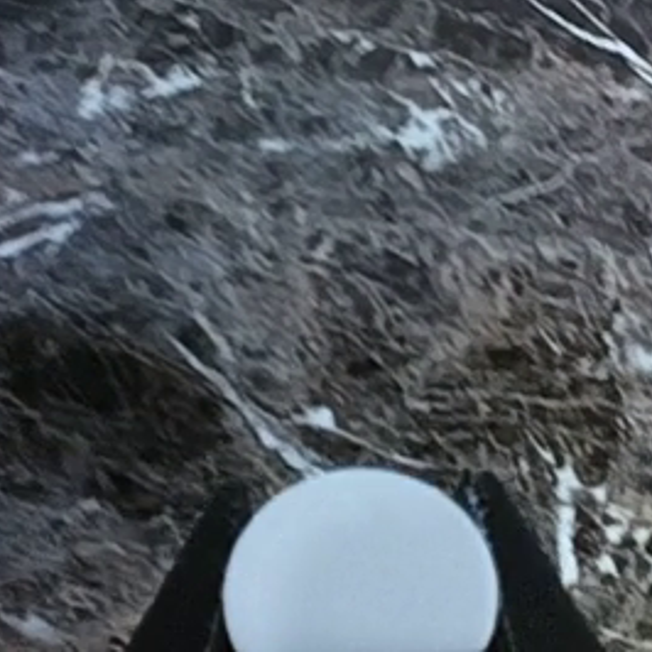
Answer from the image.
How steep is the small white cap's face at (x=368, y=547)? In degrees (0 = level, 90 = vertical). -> 11 deg.
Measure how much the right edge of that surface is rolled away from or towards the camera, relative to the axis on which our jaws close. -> Away by 3 deg.
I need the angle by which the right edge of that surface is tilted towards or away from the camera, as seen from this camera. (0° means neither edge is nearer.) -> Away by 4 deg.
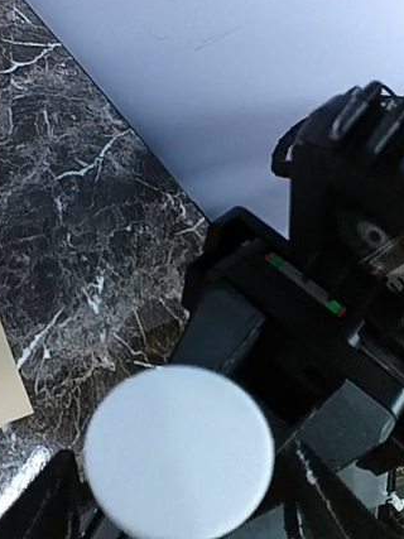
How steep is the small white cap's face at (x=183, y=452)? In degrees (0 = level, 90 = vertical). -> 43 deg.
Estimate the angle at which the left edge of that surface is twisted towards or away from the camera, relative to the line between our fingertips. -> Towards by 4 deg.
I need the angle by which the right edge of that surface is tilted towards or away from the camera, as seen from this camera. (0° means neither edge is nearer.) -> Away by 4 deg.
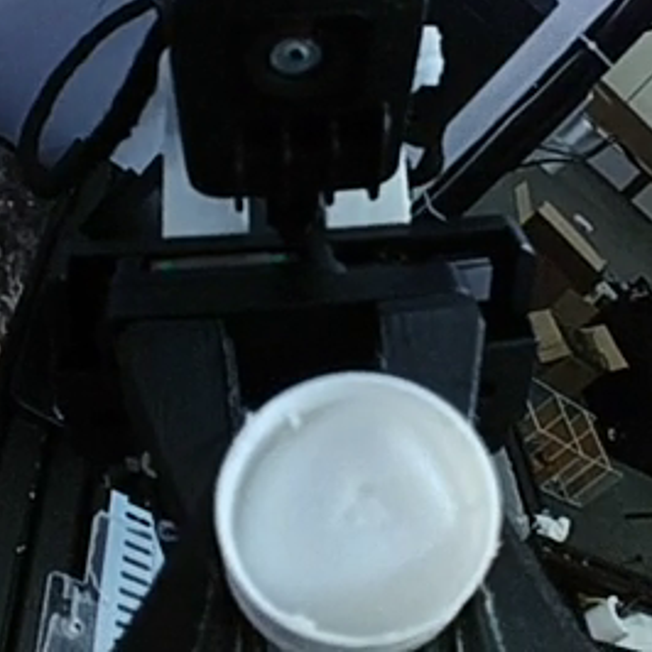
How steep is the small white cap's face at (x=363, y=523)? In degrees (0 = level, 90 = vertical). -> 73 deg.
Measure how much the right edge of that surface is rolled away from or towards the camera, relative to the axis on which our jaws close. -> Towards by 3 deg.
